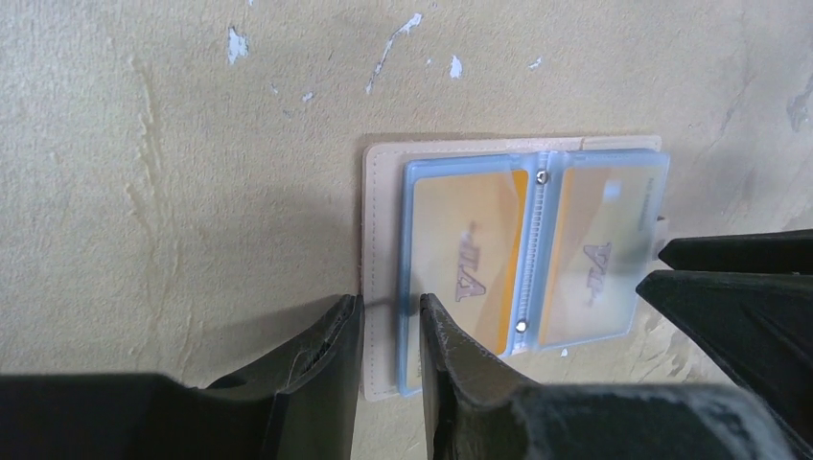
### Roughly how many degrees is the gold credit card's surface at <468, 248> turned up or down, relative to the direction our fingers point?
up by 30 degrees

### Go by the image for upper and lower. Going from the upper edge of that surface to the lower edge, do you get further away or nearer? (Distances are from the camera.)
further away

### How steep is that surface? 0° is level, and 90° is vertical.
3 degrees

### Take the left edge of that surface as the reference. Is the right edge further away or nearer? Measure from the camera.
further away

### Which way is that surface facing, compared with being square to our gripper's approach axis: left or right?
right

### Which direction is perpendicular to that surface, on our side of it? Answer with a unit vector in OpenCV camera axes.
x=0.41, y=0.27, z=-0.87

